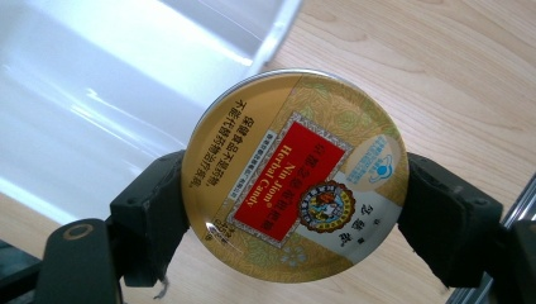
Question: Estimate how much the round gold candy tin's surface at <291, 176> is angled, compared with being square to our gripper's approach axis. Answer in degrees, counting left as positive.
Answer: 0

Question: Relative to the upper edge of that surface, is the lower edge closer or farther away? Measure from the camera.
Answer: Farther away

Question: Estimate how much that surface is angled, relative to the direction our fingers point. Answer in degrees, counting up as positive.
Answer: 0

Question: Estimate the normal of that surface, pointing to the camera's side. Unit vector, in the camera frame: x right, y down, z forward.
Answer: (0.01, 0.30, -0.95)

